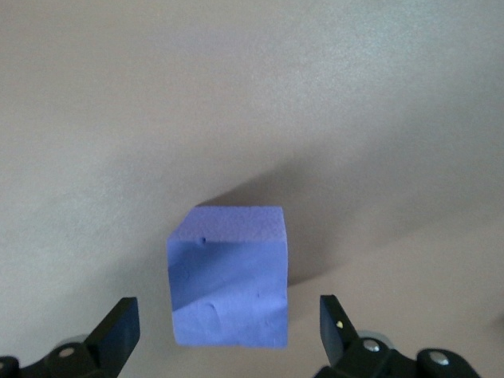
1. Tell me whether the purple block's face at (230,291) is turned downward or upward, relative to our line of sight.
down
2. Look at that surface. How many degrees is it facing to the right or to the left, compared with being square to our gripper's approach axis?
4° left
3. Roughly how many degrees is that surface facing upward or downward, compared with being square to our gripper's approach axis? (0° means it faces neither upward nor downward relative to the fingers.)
6° down
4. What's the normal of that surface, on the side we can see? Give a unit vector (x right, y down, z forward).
x=-0.06, y=0.23, z=-0.97
